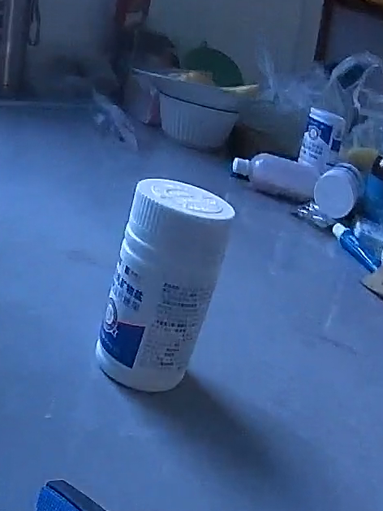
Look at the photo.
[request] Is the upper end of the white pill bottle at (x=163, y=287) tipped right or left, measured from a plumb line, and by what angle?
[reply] Left by 2°.
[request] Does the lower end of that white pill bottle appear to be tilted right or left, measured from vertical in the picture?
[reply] Left.
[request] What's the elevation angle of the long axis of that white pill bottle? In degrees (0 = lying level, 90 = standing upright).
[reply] 88°.
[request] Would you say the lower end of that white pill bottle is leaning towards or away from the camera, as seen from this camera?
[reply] Away from the camera.
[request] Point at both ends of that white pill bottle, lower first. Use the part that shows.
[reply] (x=131, y=387) and (x=191, y=185)
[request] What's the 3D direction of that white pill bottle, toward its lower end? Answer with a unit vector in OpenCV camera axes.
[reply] x=-0.28, y=0.89, z=0.36
